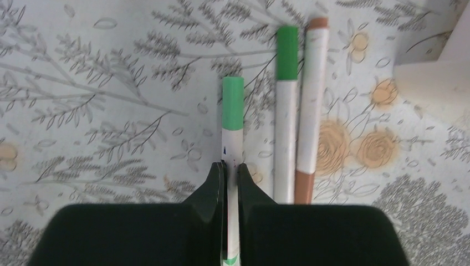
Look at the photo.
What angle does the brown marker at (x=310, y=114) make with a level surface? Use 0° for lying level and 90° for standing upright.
0°.
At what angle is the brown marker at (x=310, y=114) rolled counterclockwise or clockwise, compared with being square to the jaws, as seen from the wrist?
2° clockwise.
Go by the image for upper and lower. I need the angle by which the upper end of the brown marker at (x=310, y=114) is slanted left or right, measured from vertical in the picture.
5° right.
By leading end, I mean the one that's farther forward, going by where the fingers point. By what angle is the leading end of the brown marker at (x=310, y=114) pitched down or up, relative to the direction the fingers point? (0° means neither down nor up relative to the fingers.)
52° up.
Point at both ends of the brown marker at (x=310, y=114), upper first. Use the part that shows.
(x=319, y=17) and (x=302, y=204)
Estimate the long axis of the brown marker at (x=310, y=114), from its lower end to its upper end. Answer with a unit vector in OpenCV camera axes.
x=0.03, y=-0.98, z=-0.20
